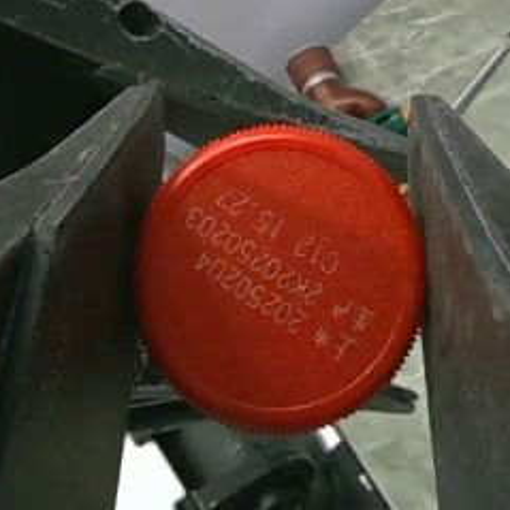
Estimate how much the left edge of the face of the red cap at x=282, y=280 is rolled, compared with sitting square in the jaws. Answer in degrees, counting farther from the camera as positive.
-1
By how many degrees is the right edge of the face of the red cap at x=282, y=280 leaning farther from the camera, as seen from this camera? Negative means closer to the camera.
-2
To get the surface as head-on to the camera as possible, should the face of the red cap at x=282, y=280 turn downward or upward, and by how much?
Turn it 6 degrees up.
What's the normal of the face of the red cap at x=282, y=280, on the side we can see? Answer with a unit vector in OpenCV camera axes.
[-0.06, 0.08, -1.00]
